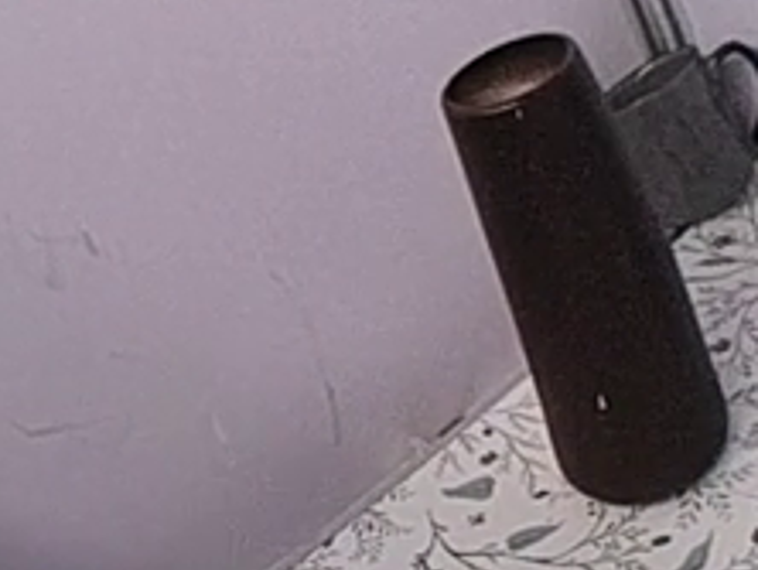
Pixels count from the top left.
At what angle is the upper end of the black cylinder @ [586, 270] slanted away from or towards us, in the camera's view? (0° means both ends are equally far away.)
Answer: 27 deg towards us
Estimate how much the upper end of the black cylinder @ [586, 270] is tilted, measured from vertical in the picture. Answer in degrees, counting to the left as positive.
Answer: 18
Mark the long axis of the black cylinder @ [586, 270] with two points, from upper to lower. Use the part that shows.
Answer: [502, 46] and [648, 502]
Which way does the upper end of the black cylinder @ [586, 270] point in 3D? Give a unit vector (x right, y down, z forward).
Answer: (-0.36, -0.84, -0.40)
